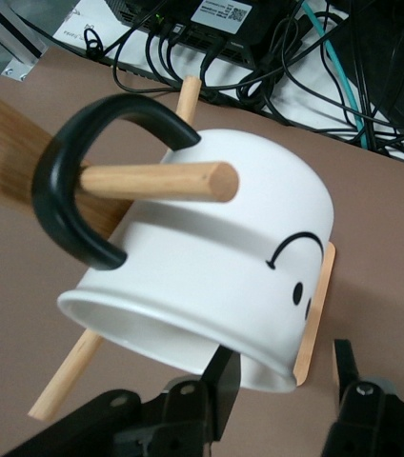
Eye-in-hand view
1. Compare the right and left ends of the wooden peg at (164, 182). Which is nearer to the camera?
The right end
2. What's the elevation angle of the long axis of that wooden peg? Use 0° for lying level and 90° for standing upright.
26 degrees
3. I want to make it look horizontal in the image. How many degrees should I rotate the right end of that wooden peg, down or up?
0 degrees
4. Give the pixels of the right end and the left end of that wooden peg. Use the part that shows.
(238, 182) and (79, 183)
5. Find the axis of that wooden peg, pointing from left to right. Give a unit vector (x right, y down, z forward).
x=0.65, y=0.06, z=-0.75
